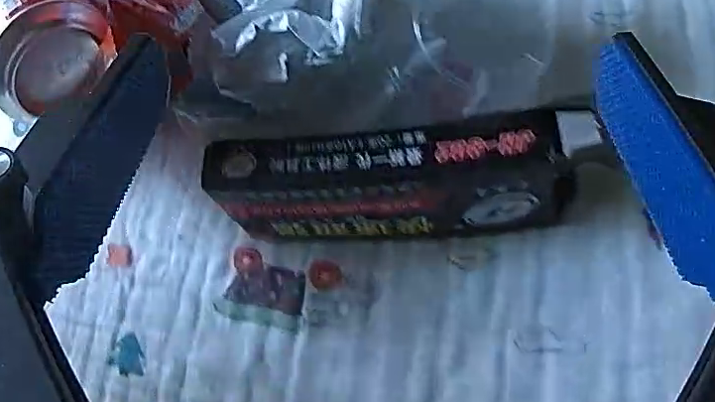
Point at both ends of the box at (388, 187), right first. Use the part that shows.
(572, 161) and (202, 193)
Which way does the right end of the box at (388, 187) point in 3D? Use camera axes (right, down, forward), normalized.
(0.97, -0.07, -0.25)
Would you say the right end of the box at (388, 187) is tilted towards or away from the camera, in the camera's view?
towards the camera
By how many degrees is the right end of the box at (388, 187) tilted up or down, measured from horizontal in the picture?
up by 5 degrees
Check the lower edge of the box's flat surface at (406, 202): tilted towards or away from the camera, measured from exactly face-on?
away from the camera
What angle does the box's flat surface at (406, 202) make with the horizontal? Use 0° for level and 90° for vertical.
79 degrees
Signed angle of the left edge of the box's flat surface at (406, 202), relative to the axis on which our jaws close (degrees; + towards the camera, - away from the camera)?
-3
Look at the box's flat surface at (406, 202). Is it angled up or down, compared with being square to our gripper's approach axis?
down
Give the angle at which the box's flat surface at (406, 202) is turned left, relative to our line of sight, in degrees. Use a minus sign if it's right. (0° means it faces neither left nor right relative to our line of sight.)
1
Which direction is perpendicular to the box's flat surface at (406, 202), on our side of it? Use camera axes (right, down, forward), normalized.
(-0.06, 0.89, -0.46)
